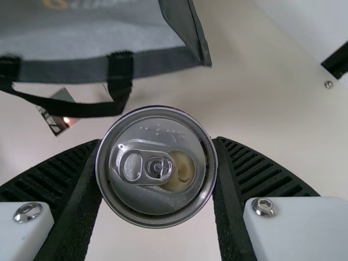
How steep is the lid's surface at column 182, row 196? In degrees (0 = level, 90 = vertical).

6°

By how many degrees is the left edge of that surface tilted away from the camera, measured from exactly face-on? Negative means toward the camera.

-3

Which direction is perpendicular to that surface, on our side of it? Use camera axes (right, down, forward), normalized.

x=0.01, y=-0.12, z=-0.99

